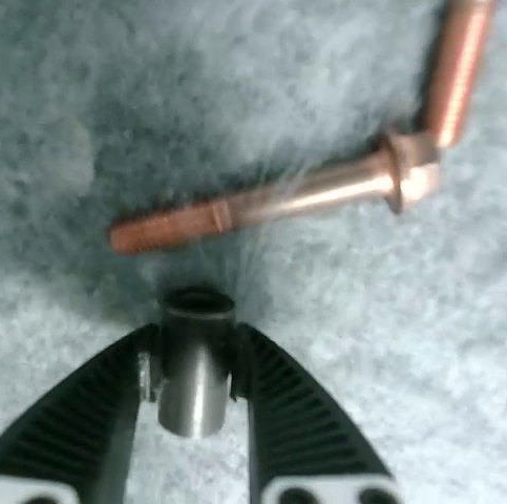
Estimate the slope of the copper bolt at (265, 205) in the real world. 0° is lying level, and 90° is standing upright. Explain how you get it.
Ends: left (110, 242); right (440, 162)
Axis, right to left (right, down, forward): [-0.97, 0.23, 0.00]
Up: [0.09, 0.30, -0.95]
Result: 1 deg.

